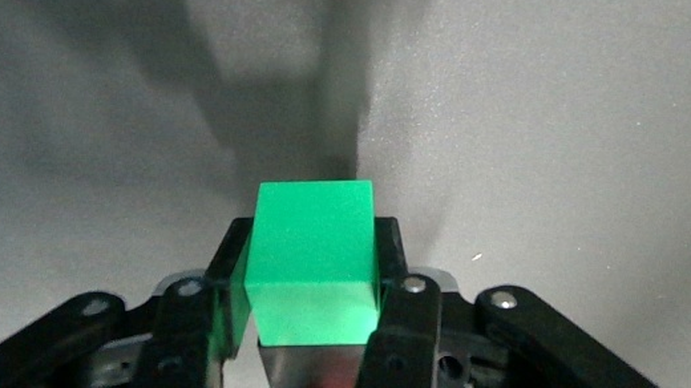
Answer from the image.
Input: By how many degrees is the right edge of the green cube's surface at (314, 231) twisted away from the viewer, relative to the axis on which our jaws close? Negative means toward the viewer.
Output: 2
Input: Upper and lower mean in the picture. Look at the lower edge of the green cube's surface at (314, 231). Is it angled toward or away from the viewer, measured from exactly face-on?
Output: Toward.
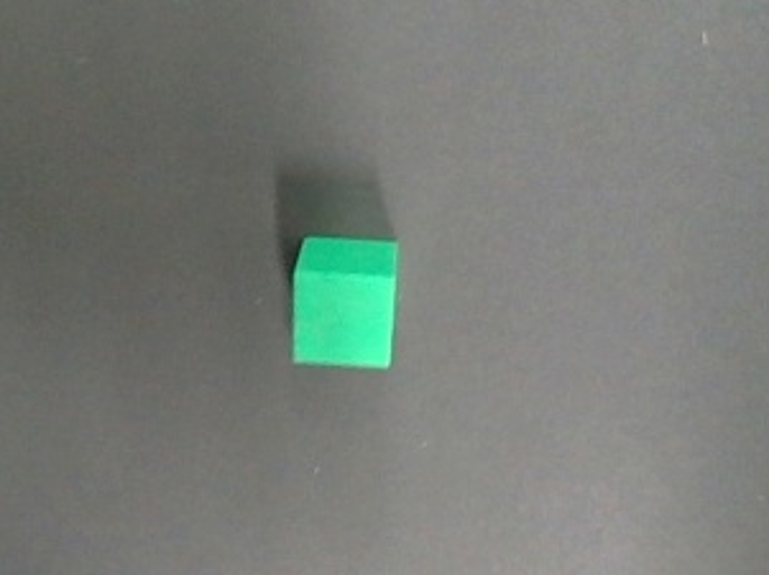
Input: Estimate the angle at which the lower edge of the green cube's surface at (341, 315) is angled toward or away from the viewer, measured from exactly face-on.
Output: 23° away.
